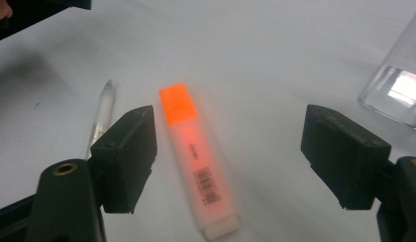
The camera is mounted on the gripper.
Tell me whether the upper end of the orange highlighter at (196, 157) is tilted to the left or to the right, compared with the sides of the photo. Left
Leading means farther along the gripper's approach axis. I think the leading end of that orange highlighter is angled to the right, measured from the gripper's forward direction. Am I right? No
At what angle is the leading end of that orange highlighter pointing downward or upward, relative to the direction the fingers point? 37 degrees up
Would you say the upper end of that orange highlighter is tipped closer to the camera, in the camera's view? No
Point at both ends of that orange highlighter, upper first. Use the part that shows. (170, 86) and (224, 235)
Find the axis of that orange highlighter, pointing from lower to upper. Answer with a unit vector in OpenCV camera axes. [-0.34, -0.76, 0.55]
